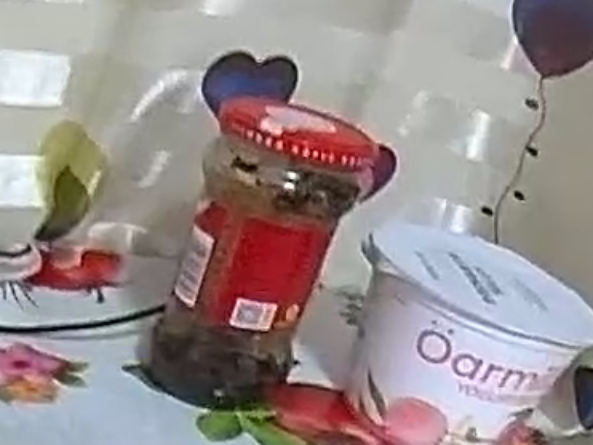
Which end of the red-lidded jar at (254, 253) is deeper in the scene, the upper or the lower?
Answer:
lower
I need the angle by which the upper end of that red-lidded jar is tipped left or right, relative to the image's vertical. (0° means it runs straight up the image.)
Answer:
right by 18 degrees
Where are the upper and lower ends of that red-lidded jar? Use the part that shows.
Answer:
(304, 104) and (208, 406)
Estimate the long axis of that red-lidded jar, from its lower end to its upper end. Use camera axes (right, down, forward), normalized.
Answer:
[0.28, -0.91, -0.32]
